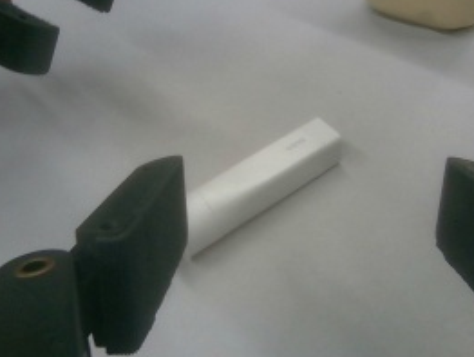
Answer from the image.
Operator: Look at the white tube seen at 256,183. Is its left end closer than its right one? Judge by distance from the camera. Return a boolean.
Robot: true
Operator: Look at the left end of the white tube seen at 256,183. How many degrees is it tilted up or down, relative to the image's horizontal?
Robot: 32° down
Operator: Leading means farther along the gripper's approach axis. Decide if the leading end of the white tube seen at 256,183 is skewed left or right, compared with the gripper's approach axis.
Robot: right
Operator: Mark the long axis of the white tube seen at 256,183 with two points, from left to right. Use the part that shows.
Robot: 173,235 and 337,133
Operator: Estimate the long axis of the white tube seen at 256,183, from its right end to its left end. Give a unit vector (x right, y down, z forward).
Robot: (-0.83, 0.51, -0.23)
